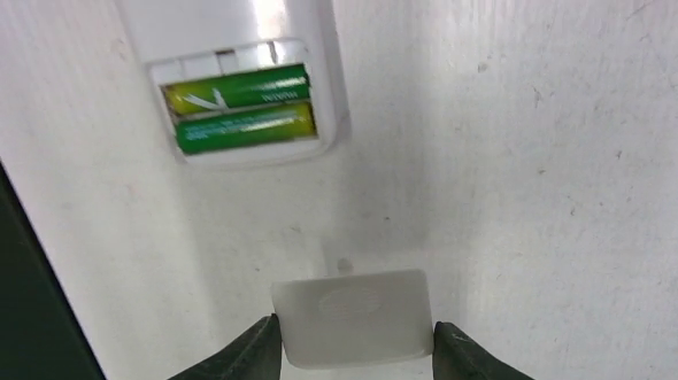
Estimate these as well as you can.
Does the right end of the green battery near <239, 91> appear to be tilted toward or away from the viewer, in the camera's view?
toward
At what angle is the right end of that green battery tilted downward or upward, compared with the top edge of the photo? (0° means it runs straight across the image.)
8° up
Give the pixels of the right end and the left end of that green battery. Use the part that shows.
<308, 81> and <165, 101>
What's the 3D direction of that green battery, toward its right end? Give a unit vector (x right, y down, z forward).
(0.98, -0.11, -0.16)
